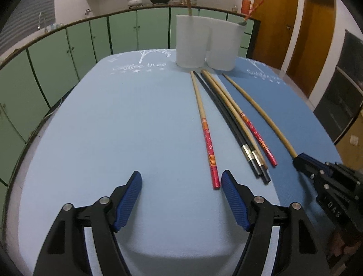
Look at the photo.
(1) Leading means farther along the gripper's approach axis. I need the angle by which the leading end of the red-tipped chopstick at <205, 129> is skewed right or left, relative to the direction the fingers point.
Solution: 3° left
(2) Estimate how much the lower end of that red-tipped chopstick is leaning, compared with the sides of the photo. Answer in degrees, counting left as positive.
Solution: -12
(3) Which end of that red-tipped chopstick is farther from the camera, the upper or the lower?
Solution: The upper end
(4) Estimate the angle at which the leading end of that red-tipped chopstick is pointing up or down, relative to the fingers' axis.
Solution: 34° up
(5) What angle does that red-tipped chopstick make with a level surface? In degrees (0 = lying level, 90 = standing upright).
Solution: 1°
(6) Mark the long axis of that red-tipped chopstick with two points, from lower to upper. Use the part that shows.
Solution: <217, 189> and <191, 71>
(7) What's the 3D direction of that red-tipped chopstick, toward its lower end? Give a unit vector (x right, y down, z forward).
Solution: (0.04, 0.77, -0.63)
